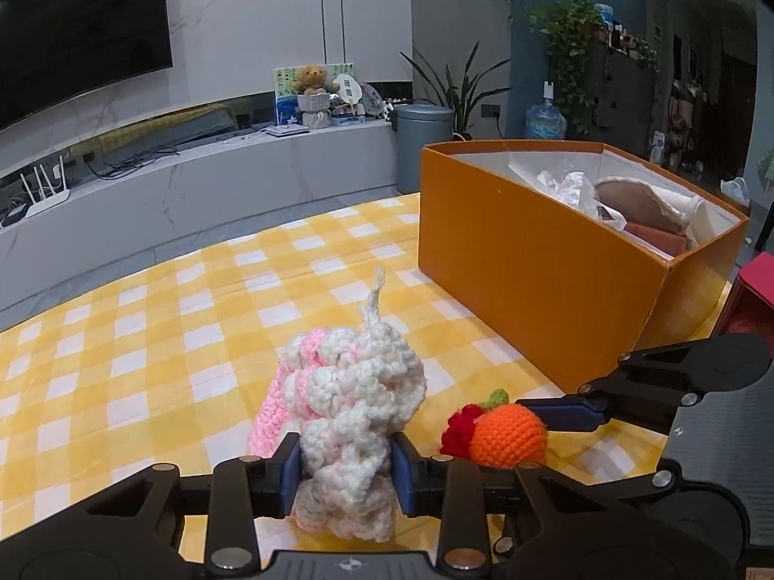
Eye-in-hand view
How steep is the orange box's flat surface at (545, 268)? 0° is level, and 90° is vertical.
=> 89 degrees
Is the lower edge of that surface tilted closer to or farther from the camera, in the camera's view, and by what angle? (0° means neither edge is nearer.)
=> 16 degrees farther
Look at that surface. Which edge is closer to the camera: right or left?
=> right
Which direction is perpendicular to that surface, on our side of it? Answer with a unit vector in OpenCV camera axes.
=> x=-0.86, y=0.28, z=-0.44
